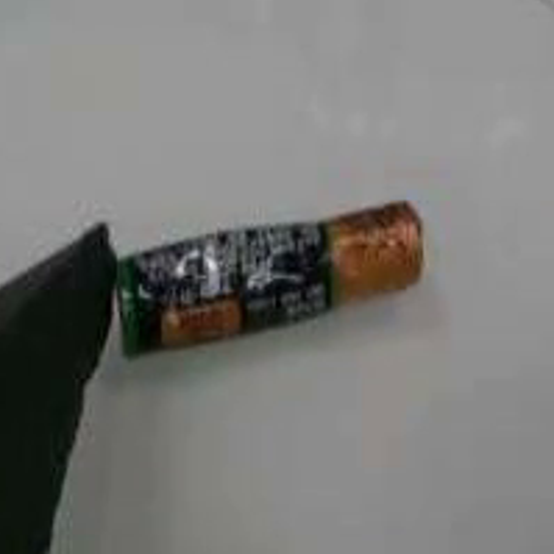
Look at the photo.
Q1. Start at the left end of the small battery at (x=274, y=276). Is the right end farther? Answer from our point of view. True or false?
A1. true

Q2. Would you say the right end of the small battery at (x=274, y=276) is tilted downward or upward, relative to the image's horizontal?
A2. up

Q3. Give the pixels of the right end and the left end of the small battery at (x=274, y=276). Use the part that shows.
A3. (x=423, y=239) and (x=119, y=313)

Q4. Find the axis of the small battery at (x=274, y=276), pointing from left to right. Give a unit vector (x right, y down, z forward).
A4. (0.97, -0.18, 0.17)

